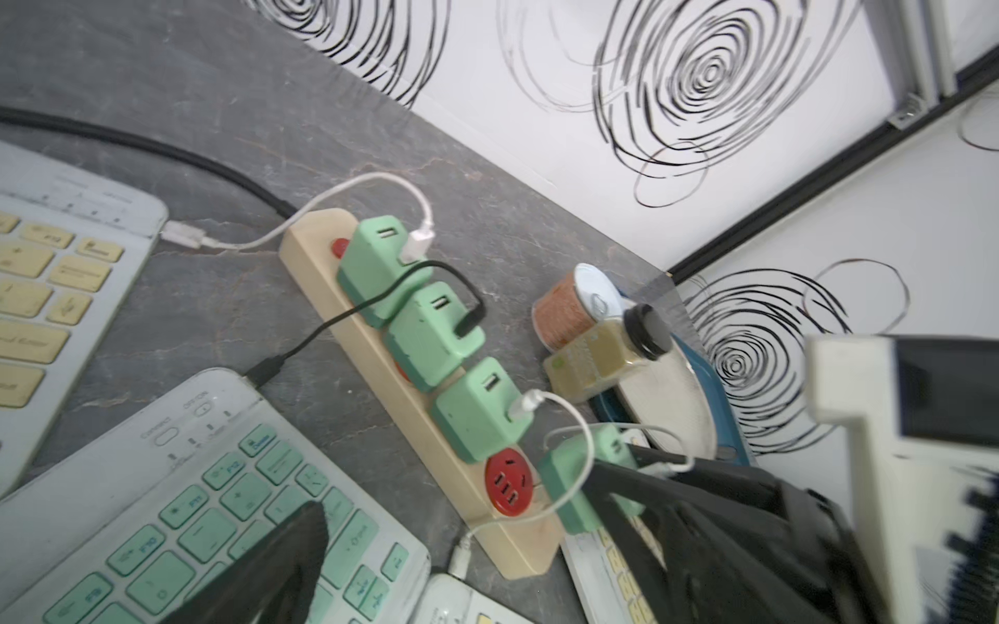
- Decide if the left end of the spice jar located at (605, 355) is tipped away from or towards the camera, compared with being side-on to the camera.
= away from the camera
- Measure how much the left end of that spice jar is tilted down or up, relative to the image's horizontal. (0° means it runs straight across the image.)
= 31° down
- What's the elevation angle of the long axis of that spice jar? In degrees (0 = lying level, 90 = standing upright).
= 87°
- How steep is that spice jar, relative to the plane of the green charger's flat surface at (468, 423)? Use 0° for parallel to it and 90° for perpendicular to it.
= 5°
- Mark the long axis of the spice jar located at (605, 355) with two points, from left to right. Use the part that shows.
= (551, 388) and (663, 319)
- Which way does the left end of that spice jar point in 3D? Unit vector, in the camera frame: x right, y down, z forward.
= (-0.63, 0.53, 0.57)
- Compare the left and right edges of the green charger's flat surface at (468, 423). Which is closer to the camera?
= the right edge
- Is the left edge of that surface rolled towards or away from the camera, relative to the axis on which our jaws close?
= away from the camera
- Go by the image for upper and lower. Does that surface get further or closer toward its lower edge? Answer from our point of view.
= further
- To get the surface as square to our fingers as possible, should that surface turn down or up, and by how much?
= turn it 2° down
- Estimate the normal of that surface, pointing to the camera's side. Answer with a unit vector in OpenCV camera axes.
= (-0.56, 0.34, -0.76)
